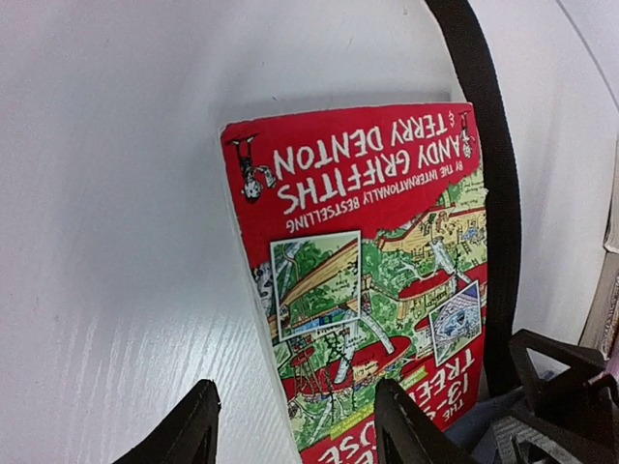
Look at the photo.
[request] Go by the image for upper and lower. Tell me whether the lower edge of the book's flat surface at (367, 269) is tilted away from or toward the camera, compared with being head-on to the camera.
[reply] away
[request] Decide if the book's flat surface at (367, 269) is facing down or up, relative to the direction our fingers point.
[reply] up
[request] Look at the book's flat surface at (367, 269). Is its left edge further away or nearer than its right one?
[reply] nearer
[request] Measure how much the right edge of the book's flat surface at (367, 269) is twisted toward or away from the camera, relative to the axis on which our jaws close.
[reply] 22 degrees away
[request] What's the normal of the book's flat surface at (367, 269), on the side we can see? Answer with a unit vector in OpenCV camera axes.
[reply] [0.40, 0.15, -0.90]
